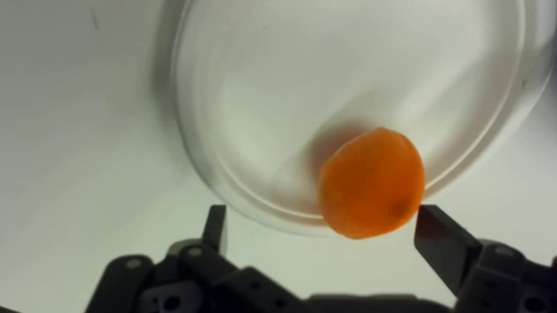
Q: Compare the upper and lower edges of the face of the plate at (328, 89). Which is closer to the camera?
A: the upper edge
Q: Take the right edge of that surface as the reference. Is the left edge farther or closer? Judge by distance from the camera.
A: closer
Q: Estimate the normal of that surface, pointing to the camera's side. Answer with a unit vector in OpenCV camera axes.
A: x=0.18, y=0.49, z=-0.85
